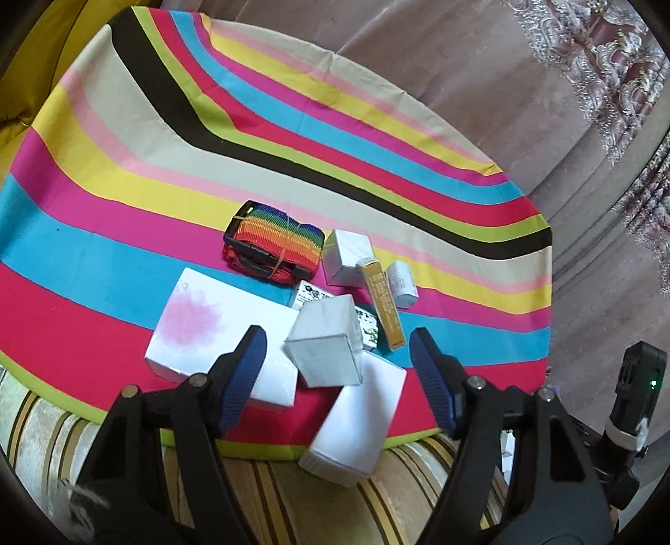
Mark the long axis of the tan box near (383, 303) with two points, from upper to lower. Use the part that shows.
(367, 258) and (399, 348)

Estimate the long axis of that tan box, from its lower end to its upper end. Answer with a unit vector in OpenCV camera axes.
(-0.36, -0.91, -0.19)

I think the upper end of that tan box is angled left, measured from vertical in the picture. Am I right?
yes

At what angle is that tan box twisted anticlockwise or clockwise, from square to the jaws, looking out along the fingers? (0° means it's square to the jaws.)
anticlockwise by 22°

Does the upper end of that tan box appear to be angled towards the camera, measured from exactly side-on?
yes

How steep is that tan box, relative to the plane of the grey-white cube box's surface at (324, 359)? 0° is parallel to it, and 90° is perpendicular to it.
9°

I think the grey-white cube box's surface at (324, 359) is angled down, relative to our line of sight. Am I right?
yes

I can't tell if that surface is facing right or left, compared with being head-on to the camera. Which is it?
left

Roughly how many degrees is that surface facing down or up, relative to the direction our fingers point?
down by 8°

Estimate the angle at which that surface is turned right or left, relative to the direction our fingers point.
left by 7°

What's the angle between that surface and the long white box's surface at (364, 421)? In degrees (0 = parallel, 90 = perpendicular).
79°

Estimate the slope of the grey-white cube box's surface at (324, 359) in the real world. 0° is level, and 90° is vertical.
71°

